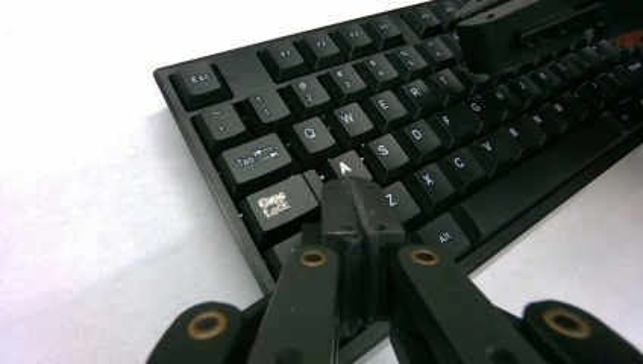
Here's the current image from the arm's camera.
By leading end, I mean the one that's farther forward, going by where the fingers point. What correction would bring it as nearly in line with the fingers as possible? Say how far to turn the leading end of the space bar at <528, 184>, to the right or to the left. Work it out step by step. Ends: right <611, 127>; left <461, 230>
Axis, left to right (right, down, forward): (0.83, -0.39, 0.40)
Fingers: (0.00, -0.30, 0.95)
Result: turn it 59 degrees left
